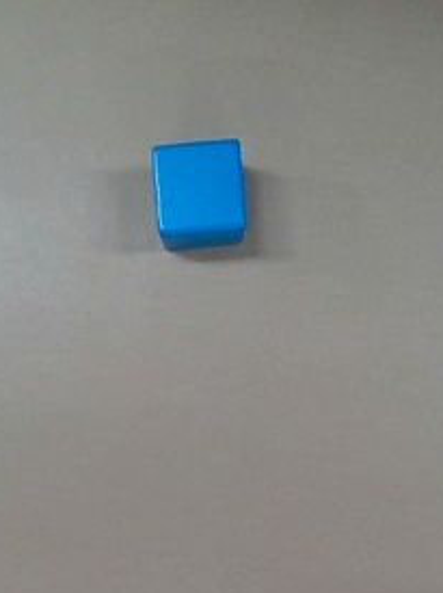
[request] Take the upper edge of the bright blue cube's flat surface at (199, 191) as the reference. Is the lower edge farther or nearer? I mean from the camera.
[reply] Nearer
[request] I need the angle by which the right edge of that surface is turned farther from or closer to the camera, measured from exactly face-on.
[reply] 0°
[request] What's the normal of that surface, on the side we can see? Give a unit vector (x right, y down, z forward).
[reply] (0.03, -0.14, -0.99)
